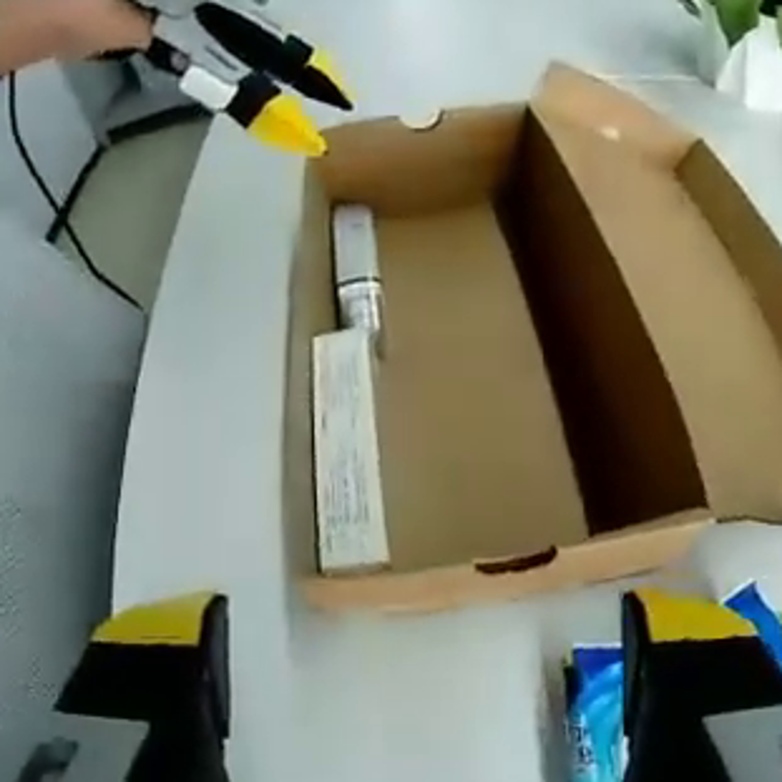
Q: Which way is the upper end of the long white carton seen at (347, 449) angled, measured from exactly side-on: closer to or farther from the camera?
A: Farther from the camera.
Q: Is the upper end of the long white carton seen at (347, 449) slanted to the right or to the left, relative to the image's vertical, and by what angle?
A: To the left by 4 degrees.
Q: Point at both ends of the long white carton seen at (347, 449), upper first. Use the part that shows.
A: (340, 328) and (357, 570)
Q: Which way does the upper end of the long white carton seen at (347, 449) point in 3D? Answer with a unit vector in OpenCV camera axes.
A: x=-0.10, y=-0.84, z=0.54
